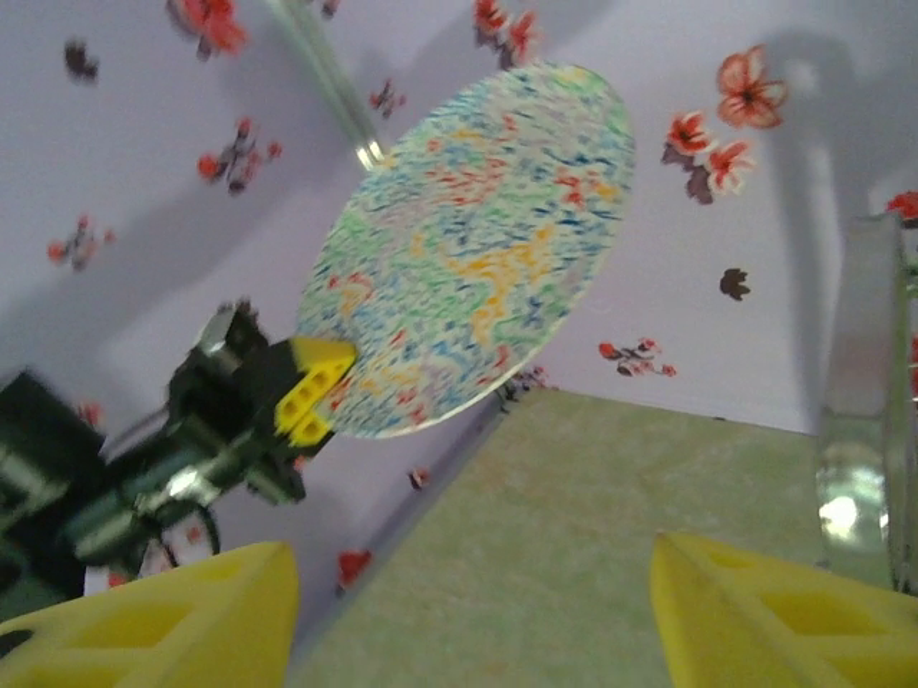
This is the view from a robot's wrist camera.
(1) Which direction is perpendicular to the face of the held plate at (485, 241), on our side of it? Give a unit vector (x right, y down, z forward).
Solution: [-0.65, -0.41, -0.64]
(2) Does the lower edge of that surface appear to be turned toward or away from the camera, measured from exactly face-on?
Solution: Toward.
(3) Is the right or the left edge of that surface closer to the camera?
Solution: Right.
